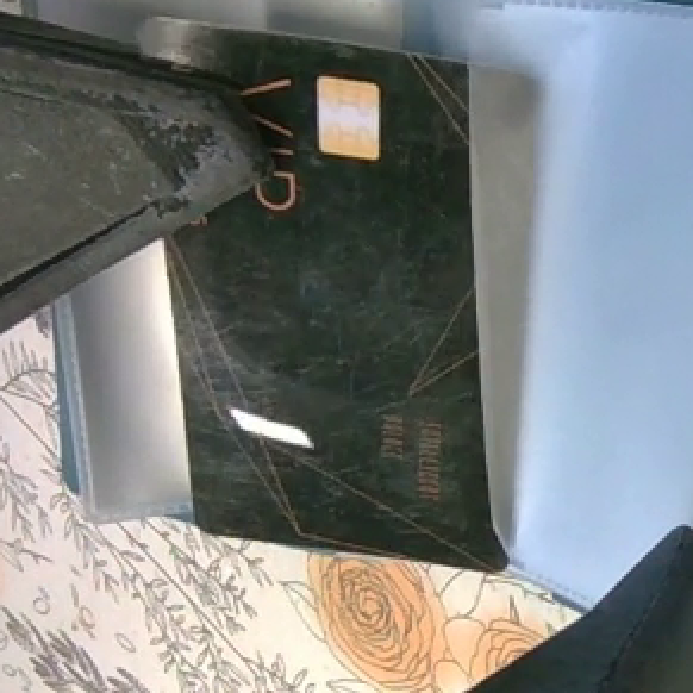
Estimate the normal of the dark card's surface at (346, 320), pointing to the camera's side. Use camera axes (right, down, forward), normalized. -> [-0.45, 0.33, -0.83]
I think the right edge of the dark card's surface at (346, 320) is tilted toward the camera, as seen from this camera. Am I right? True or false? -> True.
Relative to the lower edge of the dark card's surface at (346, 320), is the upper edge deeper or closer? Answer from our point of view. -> Closer.
